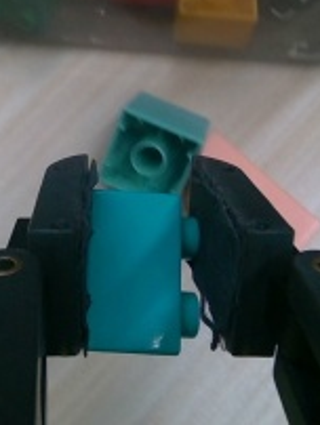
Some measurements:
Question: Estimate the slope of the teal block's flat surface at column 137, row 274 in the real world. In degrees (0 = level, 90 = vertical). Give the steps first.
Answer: Normal (right, down, forward): (0.07, -0.25, -0.96)
Up: (0.14, -0.29, -0.95)
Result: 4 degrees

